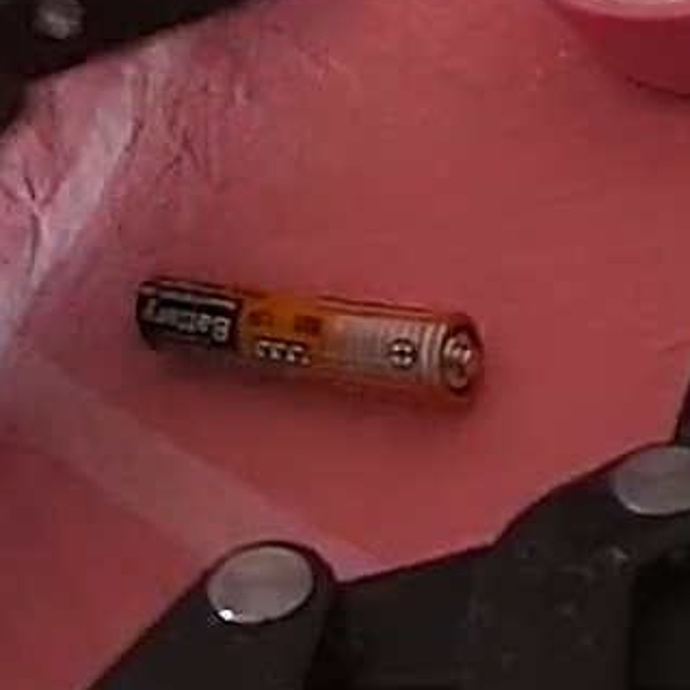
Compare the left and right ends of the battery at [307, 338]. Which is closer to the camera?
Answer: Right.
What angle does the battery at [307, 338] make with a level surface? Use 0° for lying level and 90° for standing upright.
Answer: 2 deg.
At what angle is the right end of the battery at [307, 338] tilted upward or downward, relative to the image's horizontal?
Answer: 11 deg down.
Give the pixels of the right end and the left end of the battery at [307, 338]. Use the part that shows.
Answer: [480, 367] and [136, 303]
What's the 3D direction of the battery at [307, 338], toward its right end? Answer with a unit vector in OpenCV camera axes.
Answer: x=0.81, y=0.11, z=-0.58
